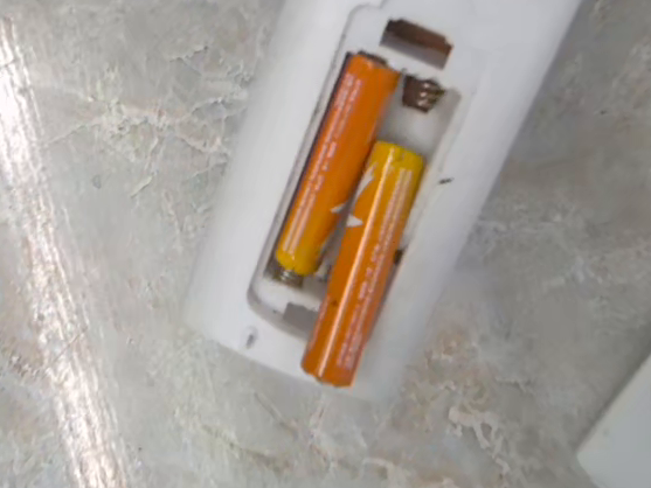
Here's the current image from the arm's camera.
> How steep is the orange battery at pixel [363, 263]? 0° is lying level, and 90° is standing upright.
11°.
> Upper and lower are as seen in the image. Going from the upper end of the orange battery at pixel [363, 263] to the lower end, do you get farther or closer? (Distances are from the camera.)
Farther.
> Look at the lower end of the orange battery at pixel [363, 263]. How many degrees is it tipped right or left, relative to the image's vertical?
Left by 16°.
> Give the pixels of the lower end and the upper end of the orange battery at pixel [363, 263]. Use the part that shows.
[327, 384] and [397, 146]
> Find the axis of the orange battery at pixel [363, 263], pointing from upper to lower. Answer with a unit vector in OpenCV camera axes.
x=-0.28, y=0.92, z=0.28
